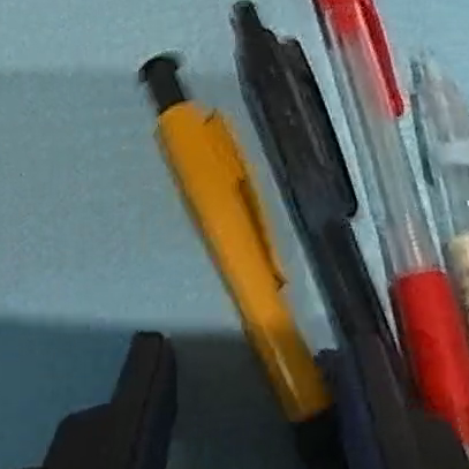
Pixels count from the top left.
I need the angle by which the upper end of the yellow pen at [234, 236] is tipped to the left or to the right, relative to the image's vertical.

To the left by 23 degrees

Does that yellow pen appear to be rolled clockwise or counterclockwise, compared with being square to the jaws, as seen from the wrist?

Counterclockwise

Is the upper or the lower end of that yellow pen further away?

The upper end

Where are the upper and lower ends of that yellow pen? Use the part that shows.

[160, 55] and [311, 416]

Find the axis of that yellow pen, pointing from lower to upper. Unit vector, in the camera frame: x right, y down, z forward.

x=-0.37, y=-0.89, z=0.26

